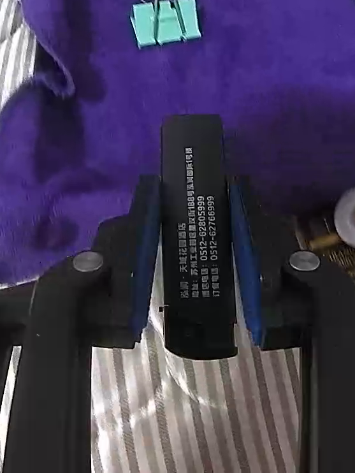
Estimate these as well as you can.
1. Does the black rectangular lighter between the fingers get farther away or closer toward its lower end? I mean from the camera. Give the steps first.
Ends: lower (205,360); upper (192,114)
Axis, upper to lower (right, down, forward): x=0.03, y=0.99, z=-0.16
Result: closer
